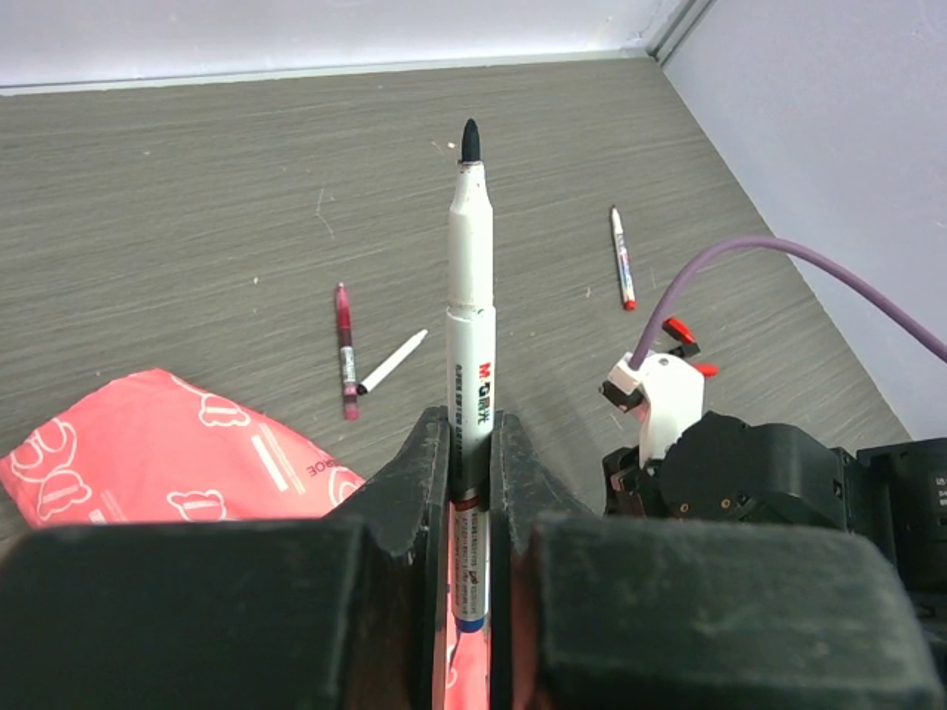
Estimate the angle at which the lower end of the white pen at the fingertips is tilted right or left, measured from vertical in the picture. Left by 1°.
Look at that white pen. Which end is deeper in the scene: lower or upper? Lower.
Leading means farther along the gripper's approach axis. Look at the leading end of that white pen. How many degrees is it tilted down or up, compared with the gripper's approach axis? Up by 67°.
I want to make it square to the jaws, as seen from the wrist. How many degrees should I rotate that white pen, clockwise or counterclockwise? 0°.
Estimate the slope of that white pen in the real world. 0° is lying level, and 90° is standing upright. 49°.
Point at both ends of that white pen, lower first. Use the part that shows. x=469, y=632 and x=475, y=120
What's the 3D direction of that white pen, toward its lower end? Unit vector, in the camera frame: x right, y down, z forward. x=-0.01, y=0.89, z=0.46
